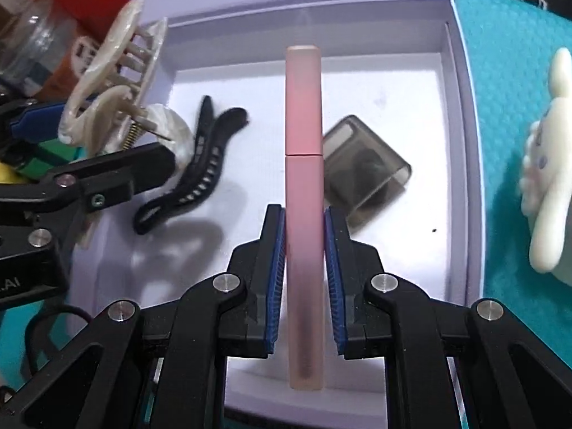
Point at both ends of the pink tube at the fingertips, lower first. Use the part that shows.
(305,390) and (302,46)

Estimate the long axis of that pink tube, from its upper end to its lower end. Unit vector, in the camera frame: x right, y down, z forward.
x=0.01, y=1.00, z=0.10

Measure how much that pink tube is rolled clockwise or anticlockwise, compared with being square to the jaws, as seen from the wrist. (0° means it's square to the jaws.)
1 deg anticlockwise

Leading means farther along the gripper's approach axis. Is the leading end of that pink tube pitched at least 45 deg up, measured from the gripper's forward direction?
yes

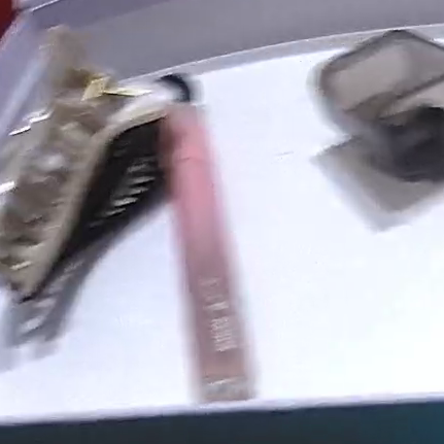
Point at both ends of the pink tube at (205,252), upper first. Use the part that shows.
(178,103) and (231,401)

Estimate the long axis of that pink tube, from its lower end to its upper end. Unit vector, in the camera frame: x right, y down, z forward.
x=-0.14, y=-0.67, z=0.73

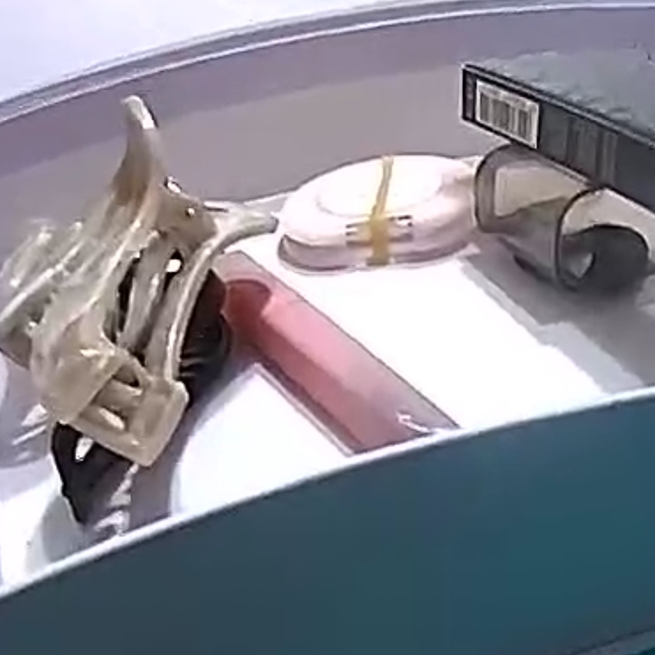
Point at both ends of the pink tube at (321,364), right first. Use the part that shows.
(428,457) and (215,274)

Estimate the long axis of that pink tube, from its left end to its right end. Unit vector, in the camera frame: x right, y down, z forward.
x=0.51, y=0.44, z=-0.74

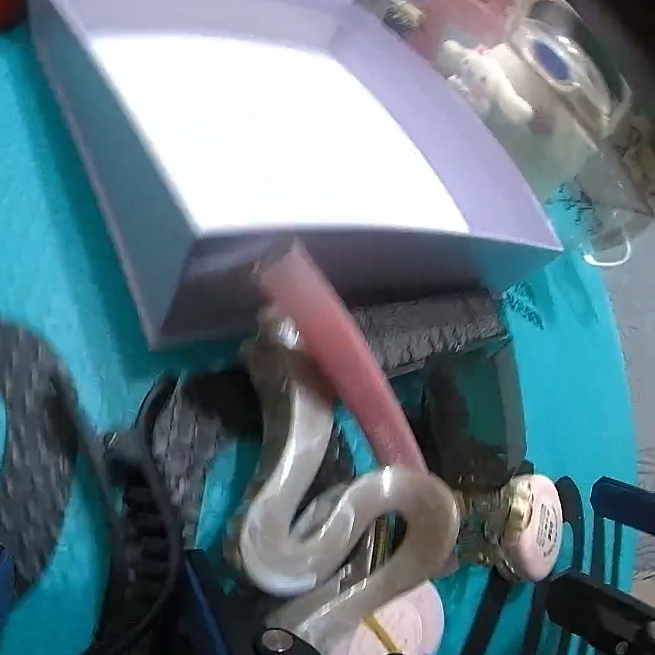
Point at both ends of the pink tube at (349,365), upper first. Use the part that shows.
(273,258) and (411,481)

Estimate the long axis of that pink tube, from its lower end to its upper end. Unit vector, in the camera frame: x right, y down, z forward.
x=-0.53, y=-0.76, z=-0.38

